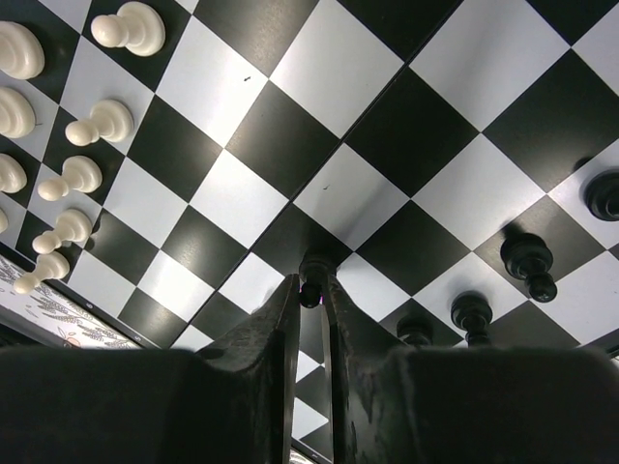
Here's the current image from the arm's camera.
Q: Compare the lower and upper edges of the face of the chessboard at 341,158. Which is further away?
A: Lower.
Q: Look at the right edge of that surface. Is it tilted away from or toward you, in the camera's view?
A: Toward.
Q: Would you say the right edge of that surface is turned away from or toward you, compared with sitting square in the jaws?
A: Toward.
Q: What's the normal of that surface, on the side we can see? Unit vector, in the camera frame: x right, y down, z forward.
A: (-0.22, 0.48, -0.85)
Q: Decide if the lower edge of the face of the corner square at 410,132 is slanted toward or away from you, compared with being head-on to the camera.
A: Away.
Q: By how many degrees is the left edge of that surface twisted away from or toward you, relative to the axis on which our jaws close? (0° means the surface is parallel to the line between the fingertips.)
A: 12 deg away.
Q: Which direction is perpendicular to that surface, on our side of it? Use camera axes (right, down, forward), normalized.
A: (-0.22, 0.47, -0.86)
